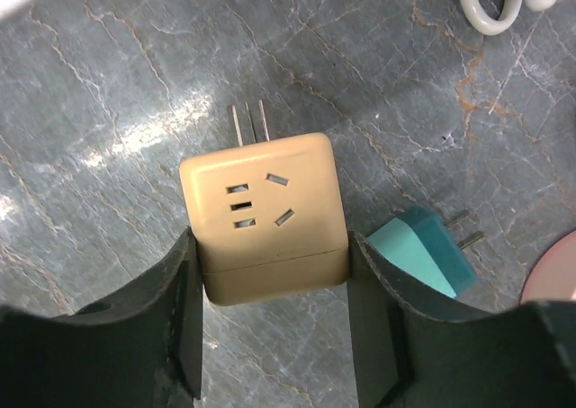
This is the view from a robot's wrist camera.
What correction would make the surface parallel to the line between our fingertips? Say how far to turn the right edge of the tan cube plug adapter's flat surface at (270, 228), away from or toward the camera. Turn it 1 deg away from the camera.
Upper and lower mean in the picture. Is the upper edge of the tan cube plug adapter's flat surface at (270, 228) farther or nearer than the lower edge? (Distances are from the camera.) Nearer.
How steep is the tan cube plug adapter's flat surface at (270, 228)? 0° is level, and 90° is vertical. 2 deg.
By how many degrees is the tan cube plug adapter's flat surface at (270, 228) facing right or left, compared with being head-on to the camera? 4 deg left.
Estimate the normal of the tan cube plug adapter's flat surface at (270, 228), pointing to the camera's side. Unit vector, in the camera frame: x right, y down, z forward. x=-0.02, y=0.10, z=-0.99
